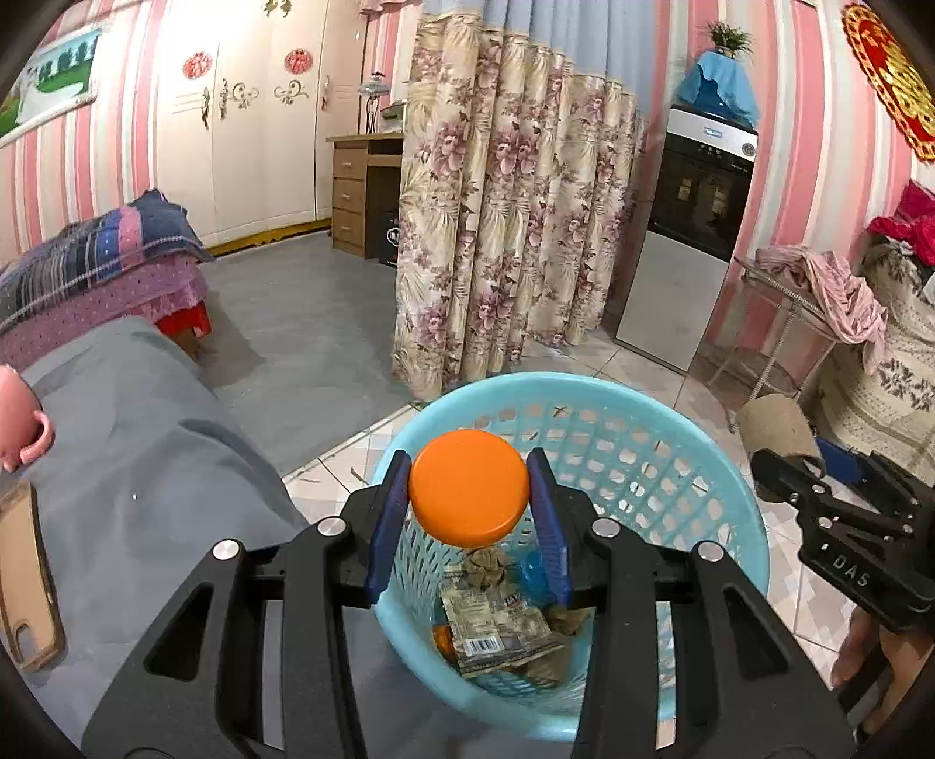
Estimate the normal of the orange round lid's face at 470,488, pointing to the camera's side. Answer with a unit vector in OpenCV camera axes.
x=0.04, y=-0.58, z=-0.82
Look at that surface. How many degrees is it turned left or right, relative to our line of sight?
right by 3°
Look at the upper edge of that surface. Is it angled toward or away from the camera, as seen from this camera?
away from the camera
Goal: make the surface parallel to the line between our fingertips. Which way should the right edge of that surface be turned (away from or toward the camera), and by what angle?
turn it toward the camera by 2°
